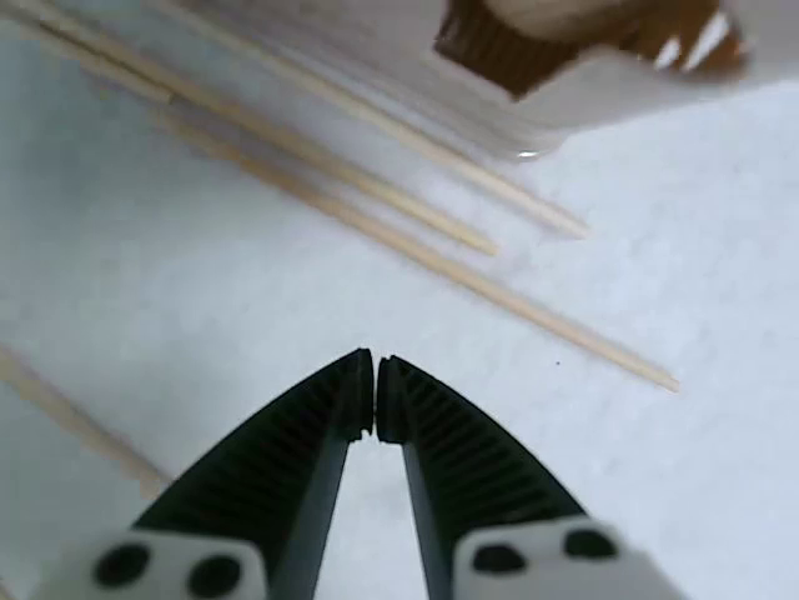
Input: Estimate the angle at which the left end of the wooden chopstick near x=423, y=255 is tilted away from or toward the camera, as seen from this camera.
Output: toward by 7°
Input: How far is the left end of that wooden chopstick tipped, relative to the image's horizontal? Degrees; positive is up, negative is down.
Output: 28
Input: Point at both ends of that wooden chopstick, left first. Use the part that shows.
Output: x=163, y=118 and x=679, y=388
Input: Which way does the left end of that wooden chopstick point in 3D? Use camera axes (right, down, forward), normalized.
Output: (-0.89, -0.45, -0.09)
